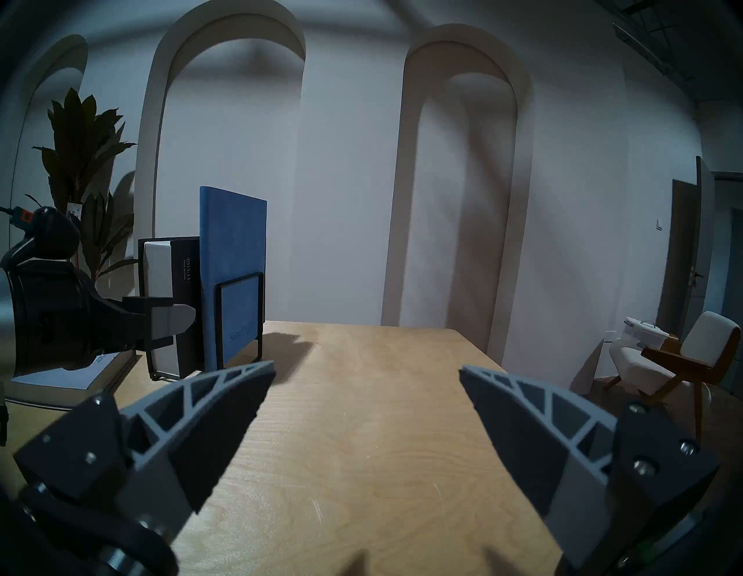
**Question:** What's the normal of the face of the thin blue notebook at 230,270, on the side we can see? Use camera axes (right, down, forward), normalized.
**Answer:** x=1.00, y=0.09, z=-0.02

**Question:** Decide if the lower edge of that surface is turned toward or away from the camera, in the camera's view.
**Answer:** away

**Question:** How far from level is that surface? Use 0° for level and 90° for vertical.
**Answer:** 90 degrees

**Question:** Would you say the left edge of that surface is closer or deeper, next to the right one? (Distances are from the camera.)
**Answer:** closer

